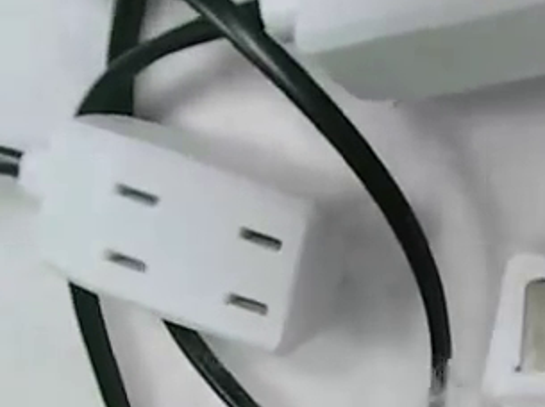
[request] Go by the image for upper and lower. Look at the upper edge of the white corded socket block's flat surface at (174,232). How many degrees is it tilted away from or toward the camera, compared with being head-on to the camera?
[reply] 8° toward the camera
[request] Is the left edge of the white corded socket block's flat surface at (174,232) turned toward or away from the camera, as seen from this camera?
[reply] away from the camera
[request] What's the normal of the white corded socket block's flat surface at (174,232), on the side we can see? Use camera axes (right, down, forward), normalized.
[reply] (-0.43, 0.07, -0.90)
